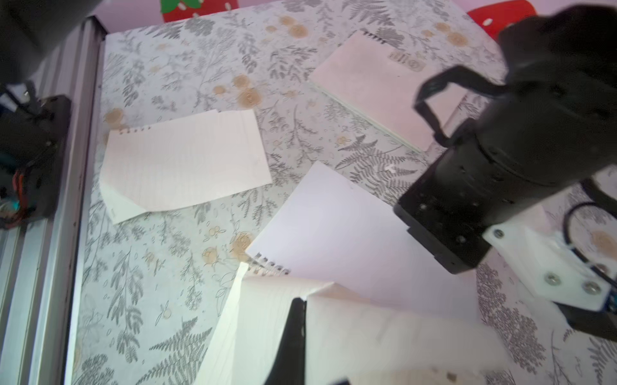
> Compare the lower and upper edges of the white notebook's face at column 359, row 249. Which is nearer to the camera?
Lower
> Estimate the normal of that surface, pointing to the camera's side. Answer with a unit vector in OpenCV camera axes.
(0.01, -0.42, -0.91)
